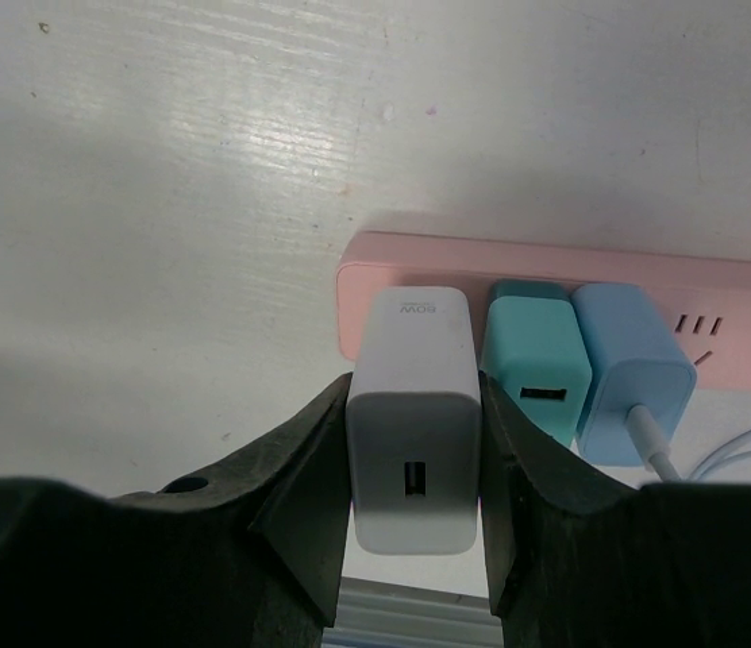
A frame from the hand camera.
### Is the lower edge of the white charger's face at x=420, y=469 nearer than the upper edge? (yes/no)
no

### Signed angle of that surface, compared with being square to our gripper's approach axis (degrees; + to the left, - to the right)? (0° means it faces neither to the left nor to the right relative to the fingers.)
-5

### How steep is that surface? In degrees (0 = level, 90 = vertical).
10°

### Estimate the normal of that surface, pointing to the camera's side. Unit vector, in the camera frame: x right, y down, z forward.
[-0.04, 0.43, -0.90]

